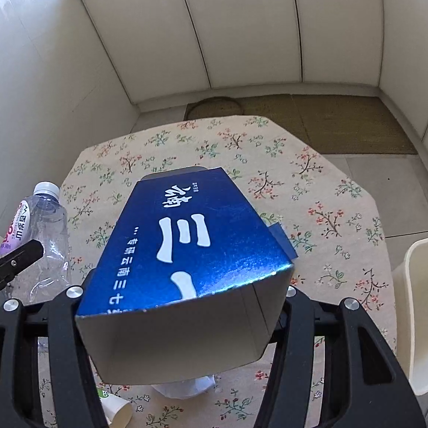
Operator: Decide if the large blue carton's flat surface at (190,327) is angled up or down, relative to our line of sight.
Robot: Down
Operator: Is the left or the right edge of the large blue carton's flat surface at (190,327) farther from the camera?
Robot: Right
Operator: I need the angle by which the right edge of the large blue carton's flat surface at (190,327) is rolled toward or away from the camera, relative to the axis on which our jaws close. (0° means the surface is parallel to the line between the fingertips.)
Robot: 6 deg away
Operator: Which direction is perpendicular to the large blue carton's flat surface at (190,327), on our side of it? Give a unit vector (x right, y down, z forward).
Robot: (0.24, 0.31, -0.92)
